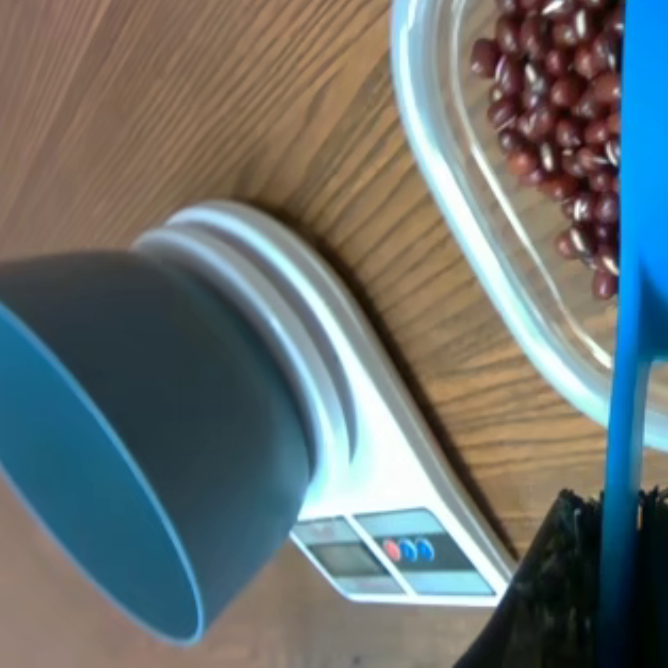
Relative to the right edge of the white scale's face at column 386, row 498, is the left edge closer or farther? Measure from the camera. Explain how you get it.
Normal (right, down, forward): (-0.71, 0.50, -0.49)
Result: farther
